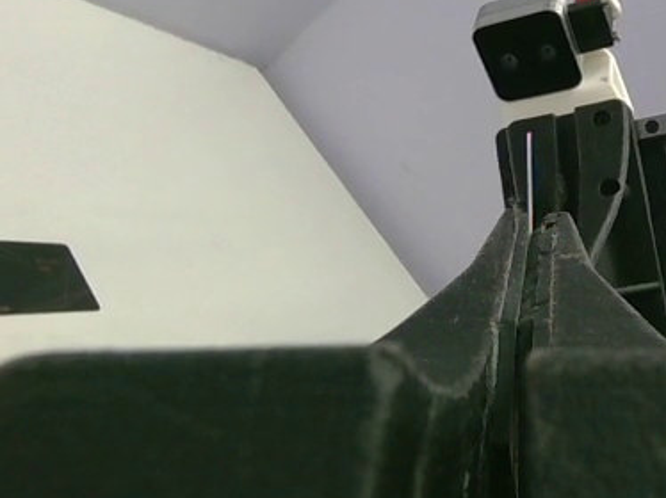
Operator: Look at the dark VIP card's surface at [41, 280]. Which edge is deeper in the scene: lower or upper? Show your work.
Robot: Normal (right, down, forward): x=0.67, y=-0.64, z=-0.39
Result: the upper edge
